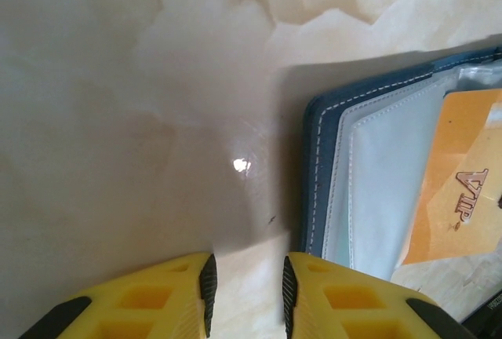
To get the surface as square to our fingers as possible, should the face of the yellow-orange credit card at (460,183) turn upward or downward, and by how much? 0 degrees
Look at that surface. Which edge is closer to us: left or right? Left
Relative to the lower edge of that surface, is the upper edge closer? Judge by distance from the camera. Yes
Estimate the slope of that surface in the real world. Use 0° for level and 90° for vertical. 20 degrees
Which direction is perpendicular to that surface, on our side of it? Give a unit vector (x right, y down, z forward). (0.19, 0.48, -0.86)
